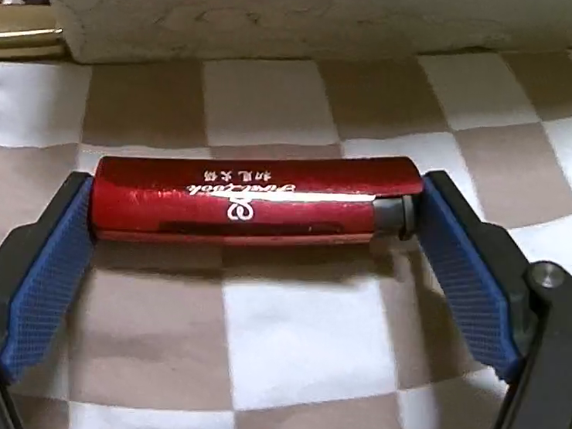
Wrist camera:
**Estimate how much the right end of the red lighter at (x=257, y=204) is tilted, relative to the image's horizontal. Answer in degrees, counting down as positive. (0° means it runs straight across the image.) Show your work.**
Ends: right (x=423, y=197); left (x=90, y=199)
Result: 0

